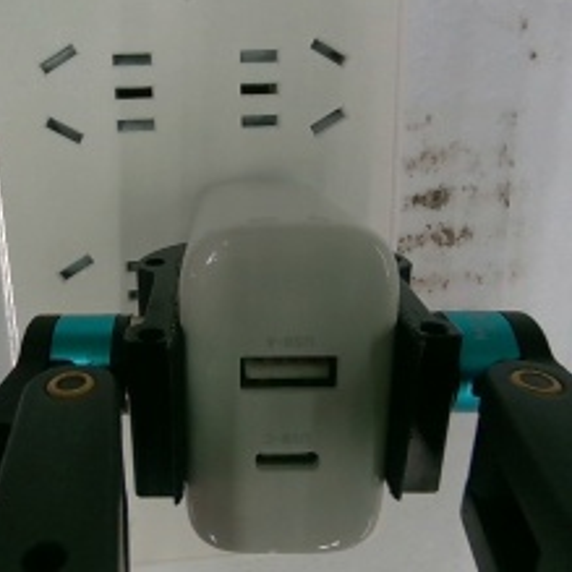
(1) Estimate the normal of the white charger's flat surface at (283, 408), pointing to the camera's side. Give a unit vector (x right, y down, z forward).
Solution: (0.16, 0.29, -0.94)
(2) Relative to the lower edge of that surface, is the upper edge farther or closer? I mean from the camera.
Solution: closer
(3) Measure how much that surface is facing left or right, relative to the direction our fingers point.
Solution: right by 1°
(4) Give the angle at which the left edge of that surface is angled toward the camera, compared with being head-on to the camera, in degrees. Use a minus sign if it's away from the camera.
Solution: 10
